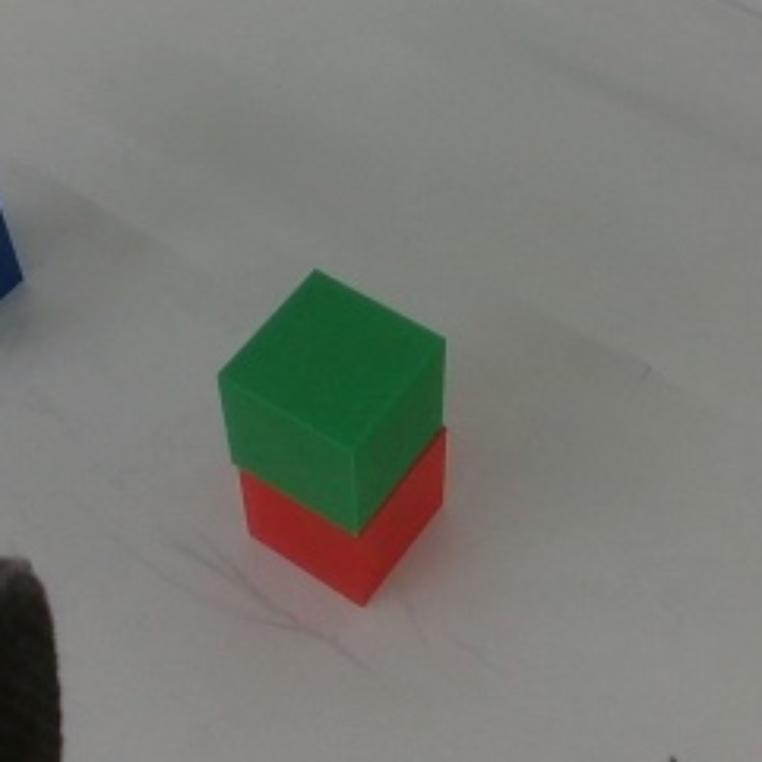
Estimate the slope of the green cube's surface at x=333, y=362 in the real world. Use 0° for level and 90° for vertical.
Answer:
4°
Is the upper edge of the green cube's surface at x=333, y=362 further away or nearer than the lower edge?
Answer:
further away
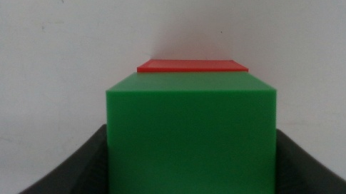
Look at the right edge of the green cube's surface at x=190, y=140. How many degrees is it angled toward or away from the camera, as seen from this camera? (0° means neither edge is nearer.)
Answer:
3° away from the camera
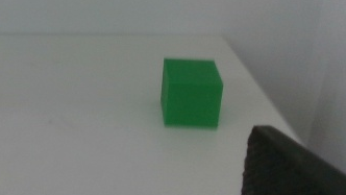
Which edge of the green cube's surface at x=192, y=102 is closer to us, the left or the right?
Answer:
the left edge
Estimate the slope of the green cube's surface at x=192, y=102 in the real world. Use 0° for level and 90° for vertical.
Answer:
86°
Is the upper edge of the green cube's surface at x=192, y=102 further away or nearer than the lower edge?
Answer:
nearer
